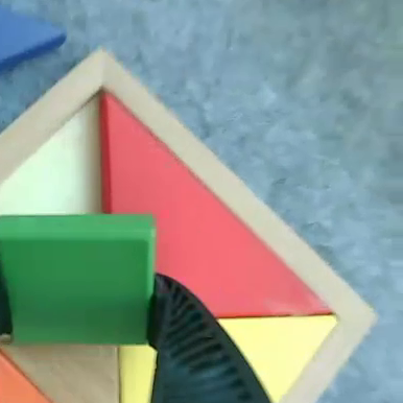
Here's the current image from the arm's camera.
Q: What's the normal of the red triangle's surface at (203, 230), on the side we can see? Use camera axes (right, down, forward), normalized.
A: x=0.41, y=-0.20, z=-0.89
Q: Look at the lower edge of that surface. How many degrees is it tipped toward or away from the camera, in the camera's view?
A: 9° toward
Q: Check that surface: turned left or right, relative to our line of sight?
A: right
